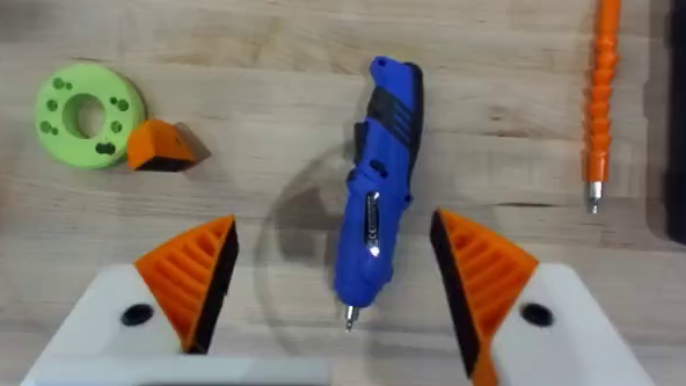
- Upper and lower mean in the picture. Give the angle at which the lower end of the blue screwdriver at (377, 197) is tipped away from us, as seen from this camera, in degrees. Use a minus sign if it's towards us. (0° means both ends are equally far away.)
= -1
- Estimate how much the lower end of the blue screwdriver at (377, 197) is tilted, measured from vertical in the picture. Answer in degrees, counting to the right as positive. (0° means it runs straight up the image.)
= -11
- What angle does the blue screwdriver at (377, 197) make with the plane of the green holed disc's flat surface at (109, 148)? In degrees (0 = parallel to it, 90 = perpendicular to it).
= 2°
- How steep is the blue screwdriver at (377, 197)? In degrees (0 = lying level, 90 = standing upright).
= 2°
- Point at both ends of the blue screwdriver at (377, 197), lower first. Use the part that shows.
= (351, 331) and (404, 59)
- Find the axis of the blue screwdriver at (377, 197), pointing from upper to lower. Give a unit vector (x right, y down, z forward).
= [-0.19, 0.98, -0.01]
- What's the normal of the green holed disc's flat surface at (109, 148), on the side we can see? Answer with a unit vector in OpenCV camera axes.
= [0.05, 0.04, -1.00]
